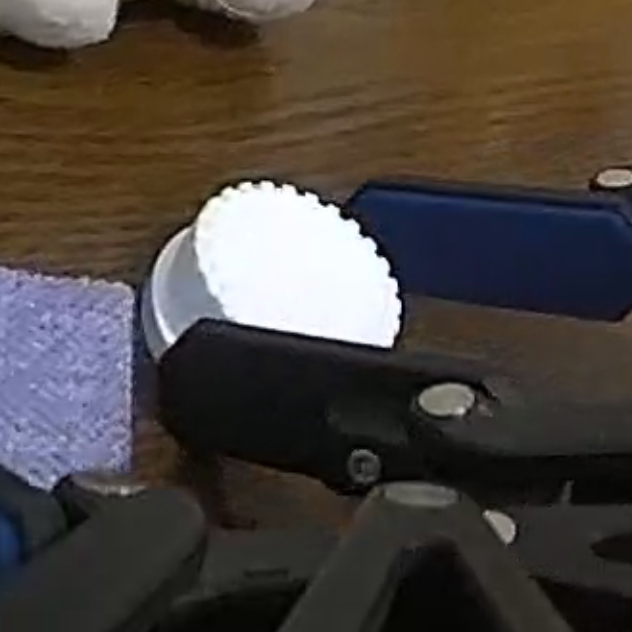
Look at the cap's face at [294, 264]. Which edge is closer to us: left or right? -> The left edge
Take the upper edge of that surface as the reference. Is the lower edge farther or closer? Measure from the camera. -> Closer
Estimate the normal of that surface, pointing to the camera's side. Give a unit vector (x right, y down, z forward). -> [0.46, -0.61, -0.65]
